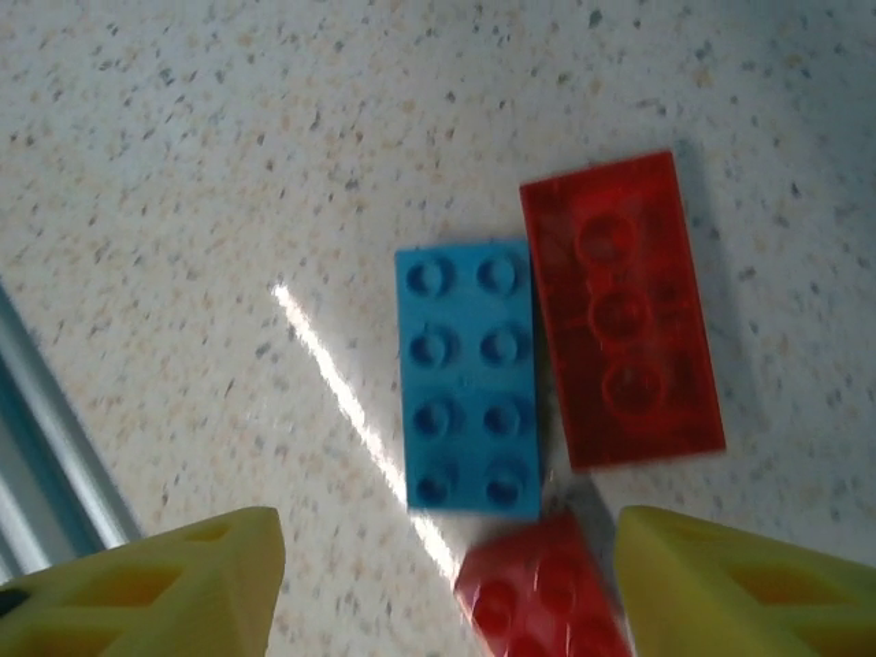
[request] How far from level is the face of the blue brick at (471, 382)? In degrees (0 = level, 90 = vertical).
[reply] 0 deg
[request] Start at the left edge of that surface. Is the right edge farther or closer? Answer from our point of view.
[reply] closer
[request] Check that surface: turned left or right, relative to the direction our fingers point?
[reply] left
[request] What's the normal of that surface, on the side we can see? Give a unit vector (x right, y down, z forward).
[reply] [-0.22, 0.04, -0.97]
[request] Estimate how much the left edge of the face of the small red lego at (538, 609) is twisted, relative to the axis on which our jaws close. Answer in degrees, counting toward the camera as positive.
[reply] -9
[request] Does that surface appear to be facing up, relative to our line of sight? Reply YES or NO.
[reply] NO
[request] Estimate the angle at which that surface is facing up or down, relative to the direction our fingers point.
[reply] 22 deg up
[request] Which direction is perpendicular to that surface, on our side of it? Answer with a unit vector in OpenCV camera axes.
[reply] [-0.17, 0.07, -0.98]
